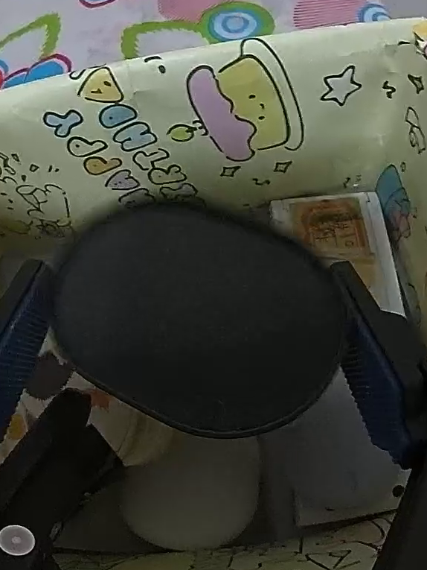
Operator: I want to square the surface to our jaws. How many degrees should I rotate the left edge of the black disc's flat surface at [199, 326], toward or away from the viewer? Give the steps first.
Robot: Normal (right, down, forward): (-0.10, -0.37, -0.92)
Line between the fingertips: (1.00, -0.01, 0.06)
Result: turn it 9 degrees toward the viewer
